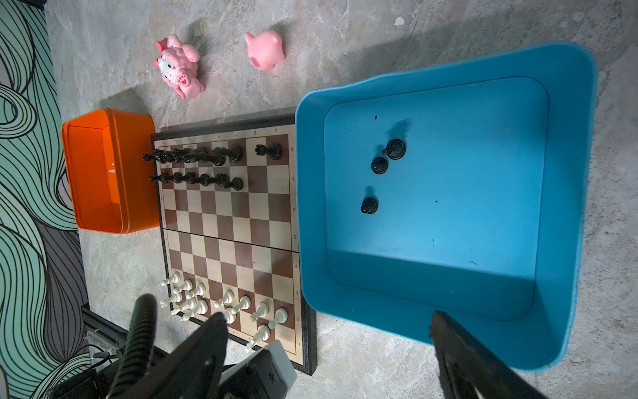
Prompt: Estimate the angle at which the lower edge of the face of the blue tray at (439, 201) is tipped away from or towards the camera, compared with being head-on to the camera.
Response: away from the camera by 8 degrees

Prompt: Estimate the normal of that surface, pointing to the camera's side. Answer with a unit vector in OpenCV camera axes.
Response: (-0.47, 0.12, -0.87)

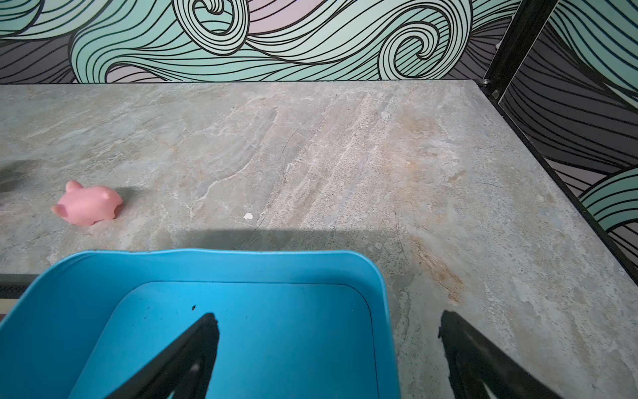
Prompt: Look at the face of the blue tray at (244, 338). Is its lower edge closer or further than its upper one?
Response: closer

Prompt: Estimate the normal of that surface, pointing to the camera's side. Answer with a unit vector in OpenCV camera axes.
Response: (-0.04, -0.62, -0.78)

